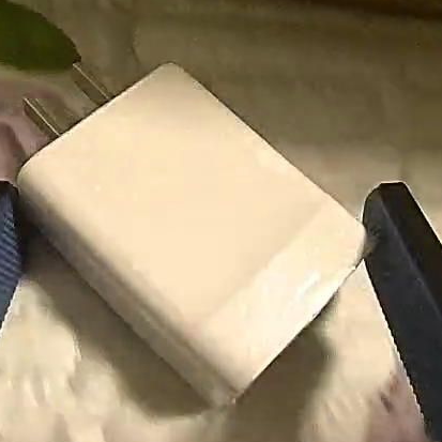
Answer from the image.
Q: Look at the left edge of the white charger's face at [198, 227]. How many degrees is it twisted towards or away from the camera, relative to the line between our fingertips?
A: Towards the camera by 3 degrees
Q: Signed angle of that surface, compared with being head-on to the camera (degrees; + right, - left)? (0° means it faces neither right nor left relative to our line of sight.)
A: 5
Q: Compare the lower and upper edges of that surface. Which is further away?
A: The upper edge
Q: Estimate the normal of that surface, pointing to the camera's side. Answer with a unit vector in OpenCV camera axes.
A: [0.11, -0.34, -0.93]
